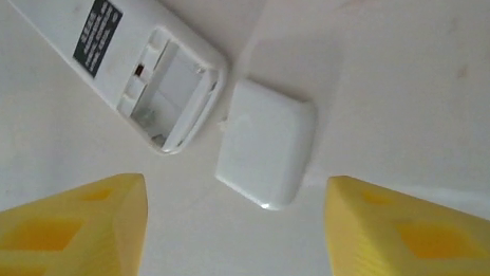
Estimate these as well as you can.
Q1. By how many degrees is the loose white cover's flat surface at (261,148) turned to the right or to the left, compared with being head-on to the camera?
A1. to the left by 32 deg

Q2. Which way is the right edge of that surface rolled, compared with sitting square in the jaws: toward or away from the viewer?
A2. toward the viewer

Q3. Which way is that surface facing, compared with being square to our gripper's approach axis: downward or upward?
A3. upward

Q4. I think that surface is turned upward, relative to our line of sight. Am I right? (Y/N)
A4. N

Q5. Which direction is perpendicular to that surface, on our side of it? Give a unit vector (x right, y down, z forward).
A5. x=-0.53, y=0.28, z=-0.80

